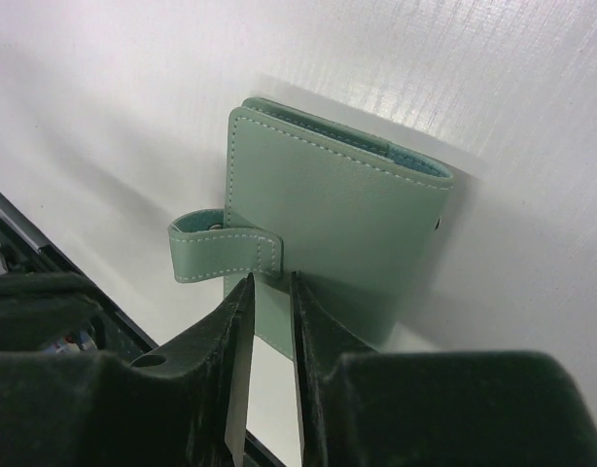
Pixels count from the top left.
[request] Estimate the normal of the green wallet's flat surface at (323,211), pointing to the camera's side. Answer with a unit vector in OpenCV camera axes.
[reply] x=-0.51, y=0.41, z=-0.76
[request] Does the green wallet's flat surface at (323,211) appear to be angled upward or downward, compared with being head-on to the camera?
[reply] downward
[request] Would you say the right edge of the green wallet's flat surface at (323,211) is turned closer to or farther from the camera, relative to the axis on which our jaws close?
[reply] closer to the camera
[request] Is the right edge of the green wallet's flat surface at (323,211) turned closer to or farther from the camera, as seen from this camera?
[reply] closer to the camera
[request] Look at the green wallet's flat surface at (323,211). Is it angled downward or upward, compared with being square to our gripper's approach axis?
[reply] upward
